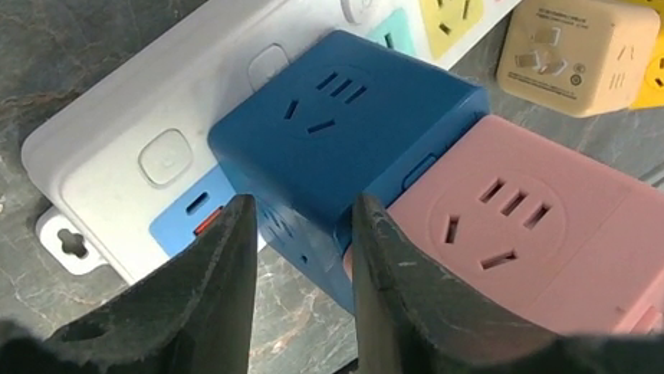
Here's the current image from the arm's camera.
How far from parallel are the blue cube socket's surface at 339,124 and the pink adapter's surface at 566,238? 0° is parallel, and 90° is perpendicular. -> 1°
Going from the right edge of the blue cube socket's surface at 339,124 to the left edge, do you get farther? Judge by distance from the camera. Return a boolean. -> true
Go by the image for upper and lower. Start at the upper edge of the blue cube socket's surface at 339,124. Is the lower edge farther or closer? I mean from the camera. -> closer
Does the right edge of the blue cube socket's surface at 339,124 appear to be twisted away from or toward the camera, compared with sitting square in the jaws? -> toward
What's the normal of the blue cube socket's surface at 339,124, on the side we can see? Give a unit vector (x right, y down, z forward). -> (-0.29, -0.58, -0.76)
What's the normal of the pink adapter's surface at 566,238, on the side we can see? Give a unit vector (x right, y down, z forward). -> (-0.30, -0.58, -0.76)
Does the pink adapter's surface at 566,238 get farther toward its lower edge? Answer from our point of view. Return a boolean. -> false
